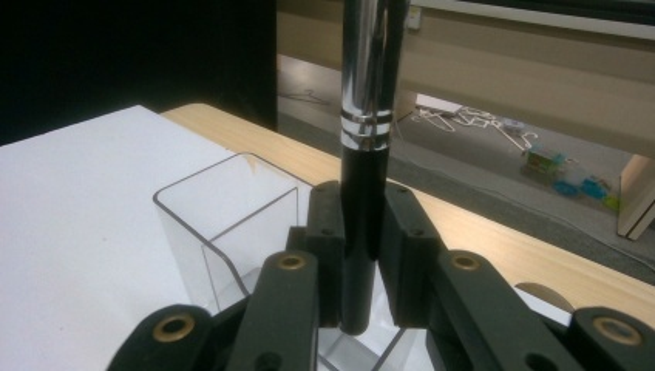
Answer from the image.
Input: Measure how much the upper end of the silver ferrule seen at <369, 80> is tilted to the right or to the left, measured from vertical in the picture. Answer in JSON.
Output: {"direction": "right", "degrees": 4}
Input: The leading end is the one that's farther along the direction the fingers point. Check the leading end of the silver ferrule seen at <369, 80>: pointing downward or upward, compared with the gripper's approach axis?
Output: Down.
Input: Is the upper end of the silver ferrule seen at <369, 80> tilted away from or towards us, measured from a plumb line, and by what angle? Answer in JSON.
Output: {"direction": "away", "degrees": 1}
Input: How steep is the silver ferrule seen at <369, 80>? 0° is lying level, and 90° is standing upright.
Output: 85 degrees.
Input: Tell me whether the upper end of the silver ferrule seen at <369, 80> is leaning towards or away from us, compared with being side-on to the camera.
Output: Towards.
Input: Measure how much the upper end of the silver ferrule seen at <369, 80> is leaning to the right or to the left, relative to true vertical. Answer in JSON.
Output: {"direction": "left", "degrees": 5}
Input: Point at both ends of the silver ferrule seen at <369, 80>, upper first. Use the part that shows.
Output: <375, 0> and <364, 150>
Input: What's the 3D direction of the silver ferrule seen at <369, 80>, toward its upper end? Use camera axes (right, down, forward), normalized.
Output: [0.01, -0.84, -0.54]
